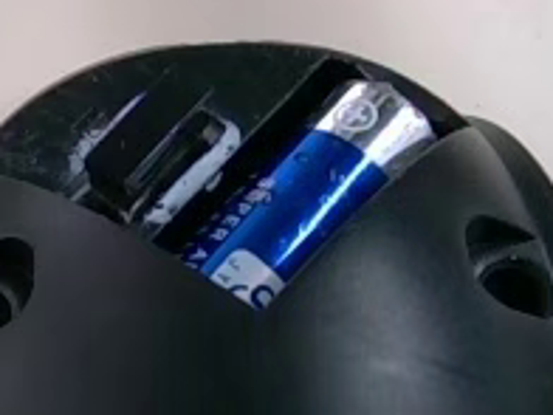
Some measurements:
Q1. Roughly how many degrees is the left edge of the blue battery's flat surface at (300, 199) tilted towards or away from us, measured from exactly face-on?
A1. 5° towards

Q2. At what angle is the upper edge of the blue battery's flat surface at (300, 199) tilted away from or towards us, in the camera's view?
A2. 48° away

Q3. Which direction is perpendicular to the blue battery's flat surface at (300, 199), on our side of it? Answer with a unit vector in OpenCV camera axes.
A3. x=0.04, y=-0.74, z=-0.68

